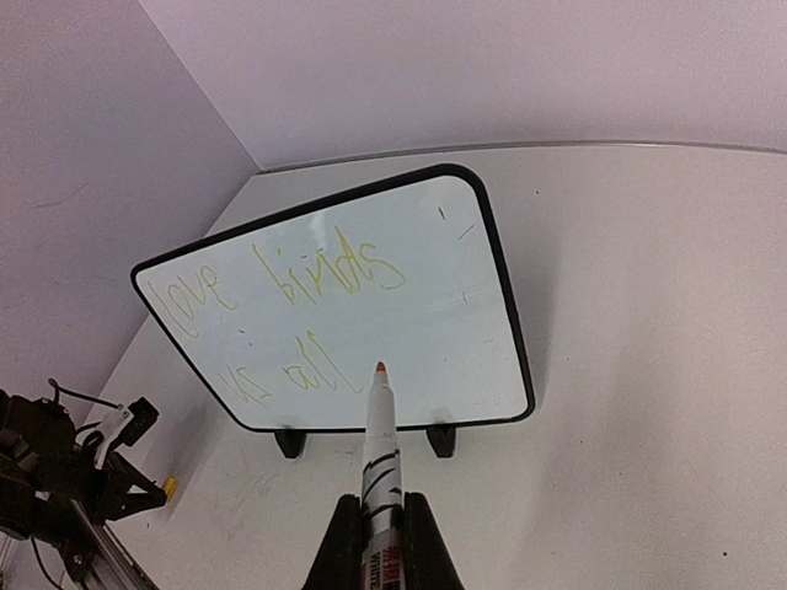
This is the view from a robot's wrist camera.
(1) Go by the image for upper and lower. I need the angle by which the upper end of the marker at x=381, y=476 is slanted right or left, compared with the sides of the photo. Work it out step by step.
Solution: Ends: upper x=382, y=363; lower x=381, y=589
Result: 0 degrees
